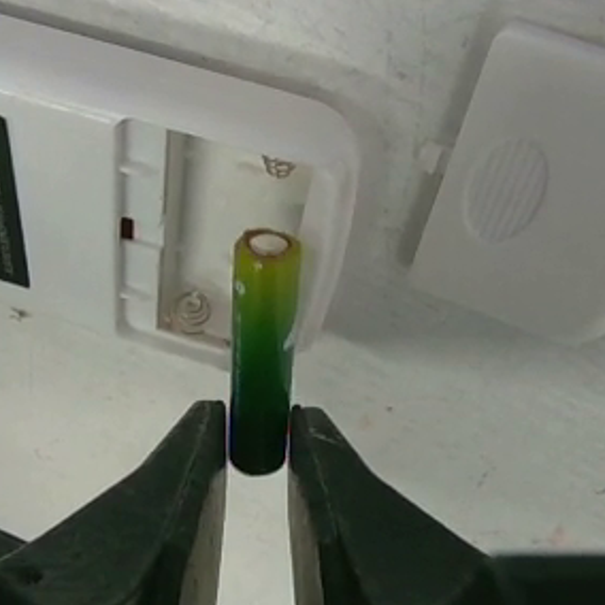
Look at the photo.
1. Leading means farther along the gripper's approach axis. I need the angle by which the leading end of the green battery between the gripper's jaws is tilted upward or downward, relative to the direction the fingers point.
up by 72°
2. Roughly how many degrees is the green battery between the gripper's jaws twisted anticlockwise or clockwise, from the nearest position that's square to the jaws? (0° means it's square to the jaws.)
clockwise by 3°
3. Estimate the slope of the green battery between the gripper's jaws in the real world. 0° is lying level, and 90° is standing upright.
14°
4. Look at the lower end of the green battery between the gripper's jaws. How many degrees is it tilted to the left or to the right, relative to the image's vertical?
left by 3°
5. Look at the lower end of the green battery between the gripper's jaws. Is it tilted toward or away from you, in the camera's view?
away
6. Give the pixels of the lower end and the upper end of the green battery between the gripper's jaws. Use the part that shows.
[255, 474] and [270, 229]
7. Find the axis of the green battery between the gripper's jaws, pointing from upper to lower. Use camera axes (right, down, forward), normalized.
[-0.07, 0.85, 0.52]
